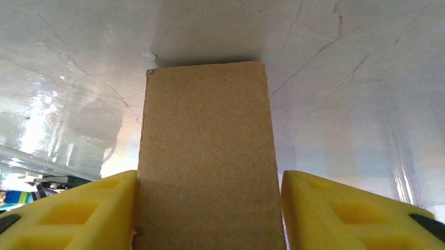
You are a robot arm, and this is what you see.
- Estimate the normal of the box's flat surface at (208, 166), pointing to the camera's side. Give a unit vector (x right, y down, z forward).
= (-0.10, -0.24, -0.97)
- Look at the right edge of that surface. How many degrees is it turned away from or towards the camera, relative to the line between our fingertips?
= 8° towards
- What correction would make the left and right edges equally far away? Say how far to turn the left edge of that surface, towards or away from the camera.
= Turn it 8° towards the camera
